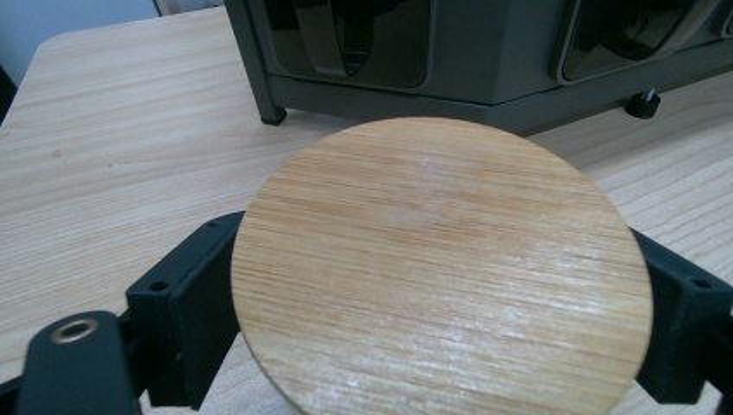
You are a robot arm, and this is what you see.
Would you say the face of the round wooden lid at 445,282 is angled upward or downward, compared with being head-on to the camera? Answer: up
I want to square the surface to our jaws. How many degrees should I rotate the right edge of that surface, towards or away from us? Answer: turn it away from us by 2 deg
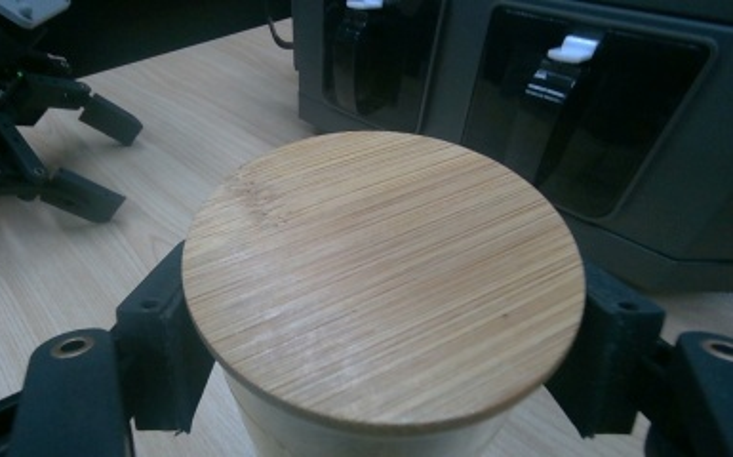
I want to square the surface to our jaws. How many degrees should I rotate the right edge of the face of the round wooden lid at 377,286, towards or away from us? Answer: 0 deg
